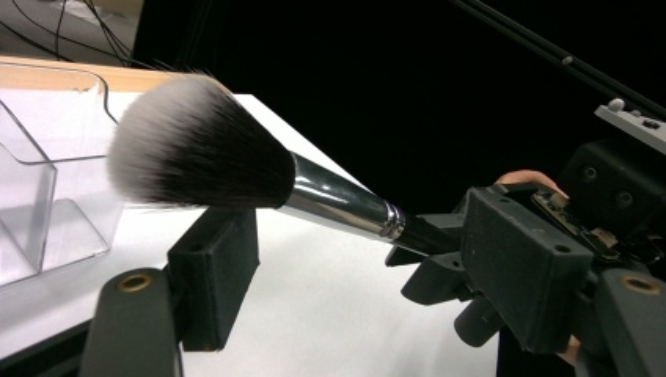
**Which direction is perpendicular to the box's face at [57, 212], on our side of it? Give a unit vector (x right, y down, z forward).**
[0.71, 0.66, -0.24]

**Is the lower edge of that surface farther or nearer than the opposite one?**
farther

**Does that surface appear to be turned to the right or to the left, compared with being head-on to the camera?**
right

